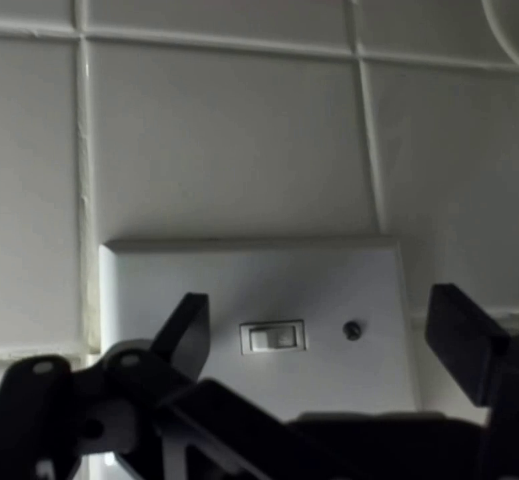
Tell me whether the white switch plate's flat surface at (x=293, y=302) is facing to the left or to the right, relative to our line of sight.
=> Right.
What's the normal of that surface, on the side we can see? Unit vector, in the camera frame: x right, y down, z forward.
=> [0.35, -0.18, -0.92]
